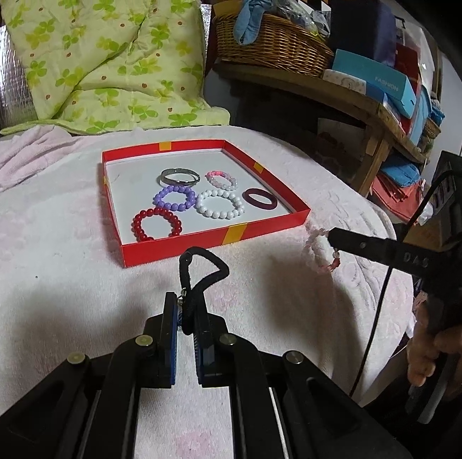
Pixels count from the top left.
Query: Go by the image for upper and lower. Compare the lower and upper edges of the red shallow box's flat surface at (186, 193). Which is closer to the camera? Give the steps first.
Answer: Normal (right, down, forward): (0.22, -0.73, -0.64)
Result: lower
